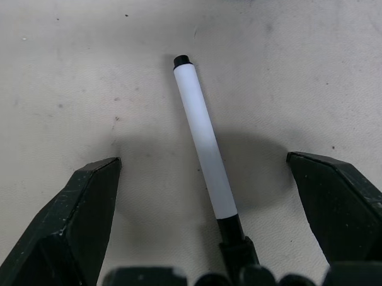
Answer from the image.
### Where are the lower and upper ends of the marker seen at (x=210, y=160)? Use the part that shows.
(x=243, y=276) and (x=180, y=55)

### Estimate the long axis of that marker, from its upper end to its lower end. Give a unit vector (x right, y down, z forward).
(0.27, 0.96, -0.10)

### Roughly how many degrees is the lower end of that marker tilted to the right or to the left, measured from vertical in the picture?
16 degrees right

